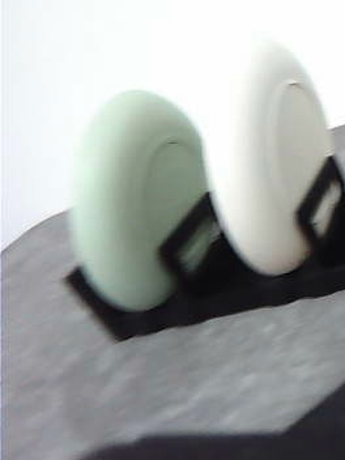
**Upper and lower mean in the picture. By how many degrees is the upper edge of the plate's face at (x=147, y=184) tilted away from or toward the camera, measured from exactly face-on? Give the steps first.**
Normal (right, down, forward): (0.83, 0.06, -0.55)
Result: 3° toward

